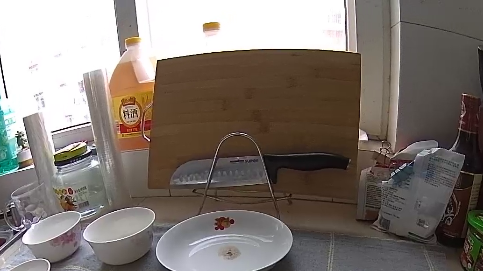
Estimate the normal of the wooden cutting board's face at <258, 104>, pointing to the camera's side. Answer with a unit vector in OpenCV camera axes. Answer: x=-0.27, y=-0.18, z=-0.95
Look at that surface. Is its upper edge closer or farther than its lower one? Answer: Farther.
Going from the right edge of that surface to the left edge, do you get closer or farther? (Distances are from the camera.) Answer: Farther.
